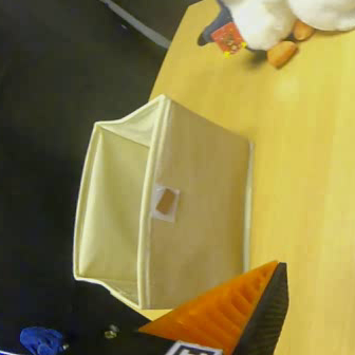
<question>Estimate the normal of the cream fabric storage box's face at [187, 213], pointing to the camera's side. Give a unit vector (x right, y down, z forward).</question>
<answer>x=0.66, y=-0.09, z=-0.75</answer>
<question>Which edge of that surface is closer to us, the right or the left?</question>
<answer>the left edge</answer>
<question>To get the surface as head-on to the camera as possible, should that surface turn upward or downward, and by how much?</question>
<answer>turn it downward by 2 deg</answer>
